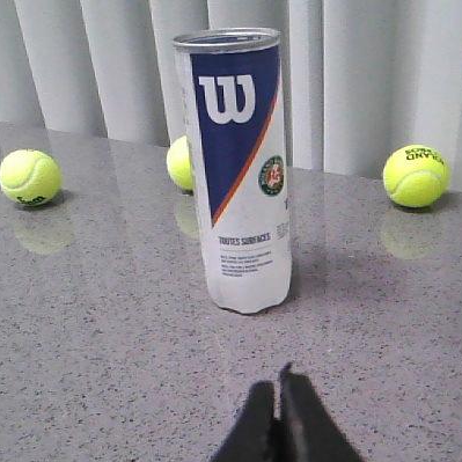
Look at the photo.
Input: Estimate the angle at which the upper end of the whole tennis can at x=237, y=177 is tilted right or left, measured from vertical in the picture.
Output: 6° left
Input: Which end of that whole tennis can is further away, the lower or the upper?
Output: lower
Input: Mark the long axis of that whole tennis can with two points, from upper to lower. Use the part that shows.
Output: x=221, y=29 and x=252, y=313
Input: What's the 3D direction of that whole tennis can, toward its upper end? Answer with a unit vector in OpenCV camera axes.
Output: x=-0.11, y=-0.87, z=-0.47
